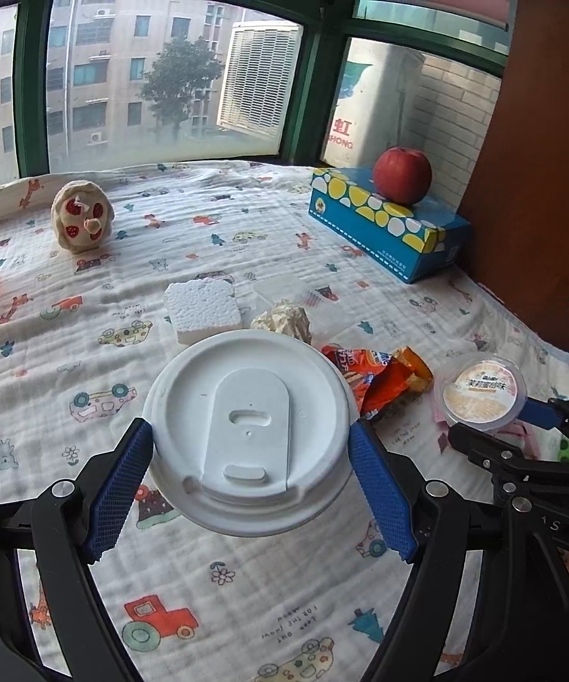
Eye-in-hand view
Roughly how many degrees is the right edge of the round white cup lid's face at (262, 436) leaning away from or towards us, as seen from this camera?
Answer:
2° away from us
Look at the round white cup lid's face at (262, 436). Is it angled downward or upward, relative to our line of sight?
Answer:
upward
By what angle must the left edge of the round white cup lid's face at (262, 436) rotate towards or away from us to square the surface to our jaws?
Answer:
turn it 1° towards us
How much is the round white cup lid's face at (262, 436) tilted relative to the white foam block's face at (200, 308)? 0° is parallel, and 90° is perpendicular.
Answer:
9°
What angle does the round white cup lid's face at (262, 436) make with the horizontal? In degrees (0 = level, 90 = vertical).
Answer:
10°
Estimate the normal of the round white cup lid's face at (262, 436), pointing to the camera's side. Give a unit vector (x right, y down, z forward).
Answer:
[0.08, -0.60, -0.80]
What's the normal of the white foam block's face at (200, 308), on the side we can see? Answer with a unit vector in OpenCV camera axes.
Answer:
[0.24, -0.62, -0.75]
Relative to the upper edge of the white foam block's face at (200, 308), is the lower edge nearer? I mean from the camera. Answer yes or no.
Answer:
yes
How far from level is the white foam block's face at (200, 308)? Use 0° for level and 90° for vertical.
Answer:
5°
